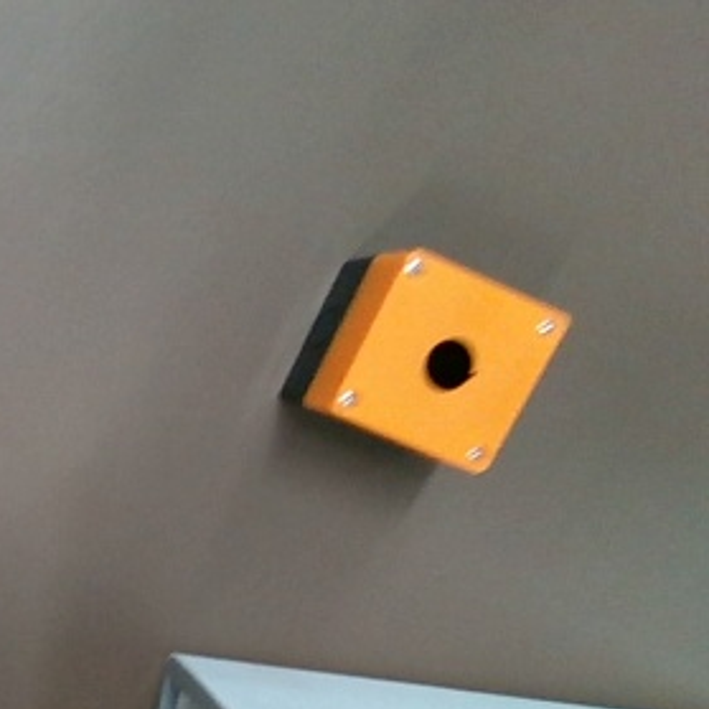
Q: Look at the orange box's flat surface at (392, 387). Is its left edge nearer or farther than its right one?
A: nearer
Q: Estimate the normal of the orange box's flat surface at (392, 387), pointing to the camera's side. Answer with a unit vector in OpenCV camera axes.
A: (0.41, 0.03, -0.91)
